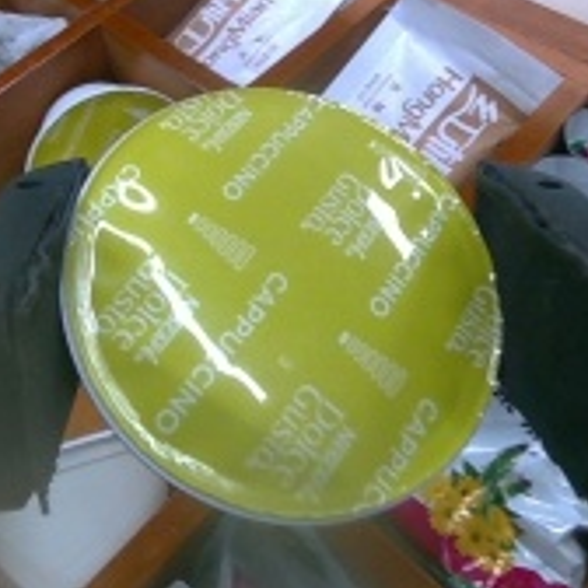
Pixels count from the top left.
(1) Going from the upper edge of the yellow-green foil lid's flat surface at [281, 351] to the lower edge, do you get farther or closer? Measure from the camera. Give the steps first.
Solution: Normal (right, down, forward): x=0.19, y=-0.24, z=-0.95
Result: closer
